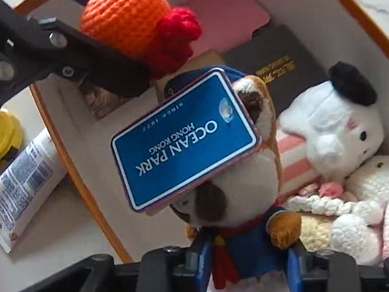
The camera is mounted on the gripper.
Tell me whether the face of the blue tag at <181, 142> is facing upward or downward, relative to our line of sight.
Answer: up
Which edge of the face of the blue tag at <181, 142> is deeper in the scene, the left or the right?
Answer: left
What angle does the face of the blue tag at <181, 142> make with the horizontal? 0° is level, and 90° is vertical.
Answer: 23 degrees
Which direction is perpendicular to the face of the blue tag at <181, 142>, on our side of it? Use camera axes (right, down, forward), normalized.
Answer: [-0.38, -0.22, -0.90]
